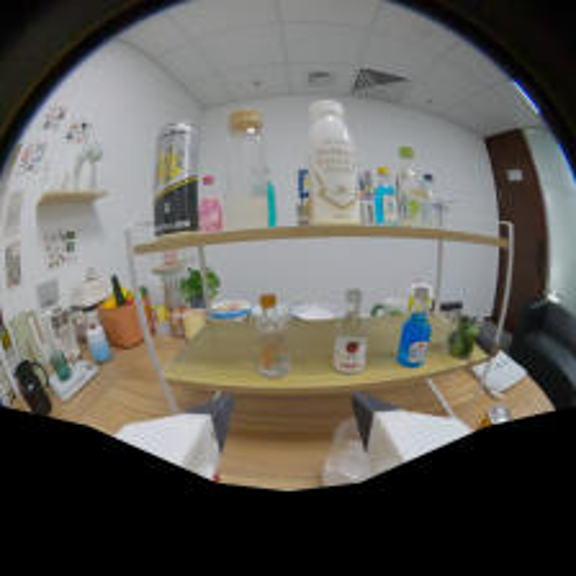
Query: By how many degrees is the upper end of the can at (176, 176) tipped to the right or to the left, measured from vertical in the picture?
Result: To the right by 2 degrees.
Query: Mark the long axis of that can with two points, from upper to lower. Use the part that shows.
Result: (180, 122) and (177, 232)
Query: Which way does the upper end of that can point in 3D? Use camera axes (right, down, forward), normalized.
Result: x=-0.04, y=-0.97, z=-0.24
